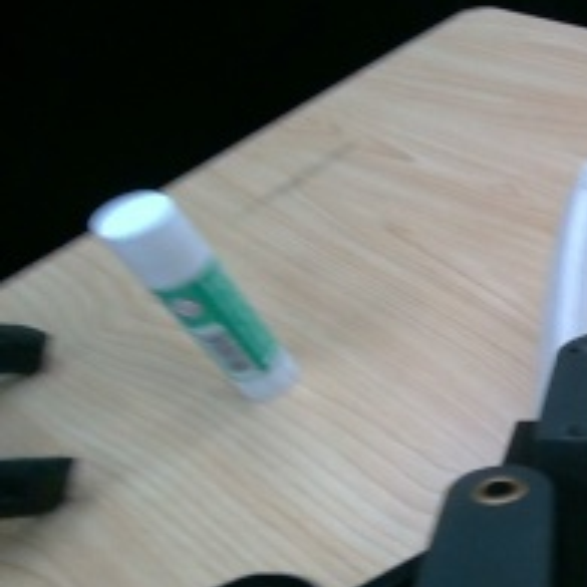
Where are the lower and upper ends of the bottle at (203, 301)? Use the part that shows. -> (278, 393) and (119, 196)
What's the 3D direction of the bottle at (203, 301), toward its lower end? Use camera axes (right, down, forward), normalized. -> x=0.40, y=0.70, z=0.58
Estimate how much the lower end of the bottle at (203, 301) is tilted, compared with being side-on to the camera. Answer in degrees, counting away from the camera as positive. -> 34
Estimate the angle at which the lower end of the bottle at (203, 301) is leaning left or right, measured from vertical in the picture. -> Right by 39°
